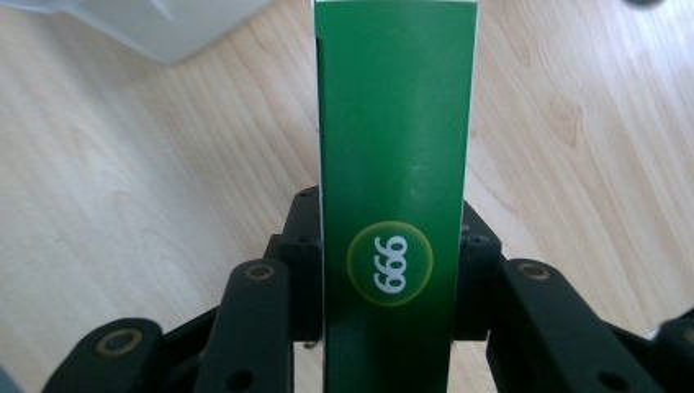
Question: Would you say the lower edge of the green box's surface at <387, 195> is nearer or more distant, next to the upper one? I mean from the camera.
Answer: more distant

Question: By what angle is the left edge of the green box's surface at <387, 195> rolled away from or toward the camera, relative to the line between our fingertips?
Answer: away from the camera by 2°

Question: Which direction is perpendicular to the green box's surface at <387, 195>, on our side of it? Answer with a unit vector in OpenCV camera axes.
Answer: [-0.02, 0.23, -0.97]

